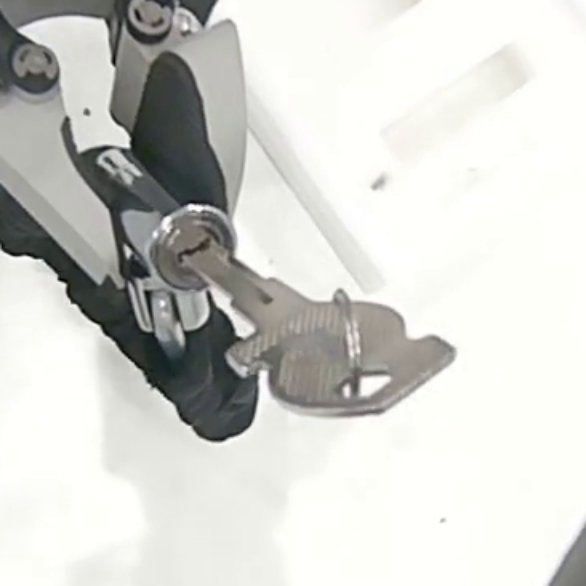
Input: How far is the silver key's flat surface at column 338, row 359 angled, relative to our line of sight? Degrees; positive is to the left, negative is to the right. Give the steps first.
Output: Normal (right, down, forward): [-0.18, -0.36, -0.92]
Result: 7
